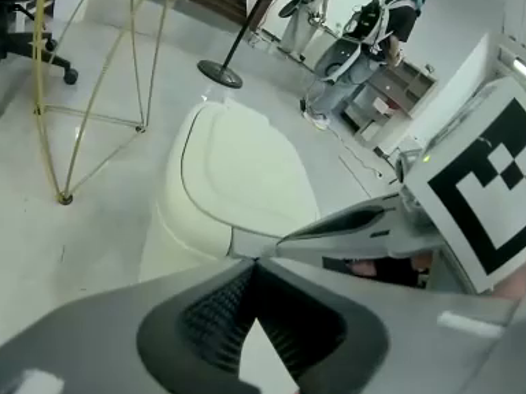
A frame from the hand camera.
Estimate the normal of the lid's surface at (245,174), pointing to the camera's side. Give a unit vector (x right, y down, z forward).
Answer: (0.56, -0.57, -0.60)
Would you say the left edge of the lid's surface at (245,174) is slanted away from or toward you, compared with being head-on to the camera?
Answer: toward
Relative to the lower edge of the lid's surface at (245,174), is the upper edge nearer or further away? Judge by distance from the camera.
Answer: further away
